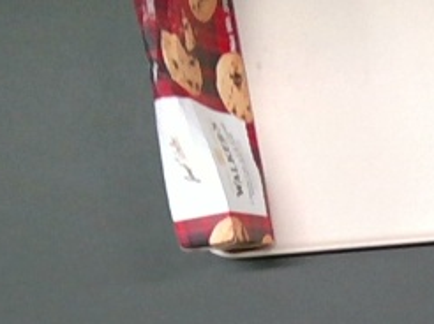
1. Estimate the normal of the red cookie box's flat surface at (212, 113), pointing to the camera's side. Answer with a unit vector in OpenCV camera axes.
x=0.72, y=-0.27, z=-0.64
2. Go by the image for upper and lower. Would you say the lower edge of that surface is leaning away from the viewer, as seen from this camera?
no
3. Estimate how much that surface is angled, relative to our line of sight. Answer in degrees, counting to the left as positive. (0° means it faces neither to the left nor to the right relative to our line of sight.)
-49
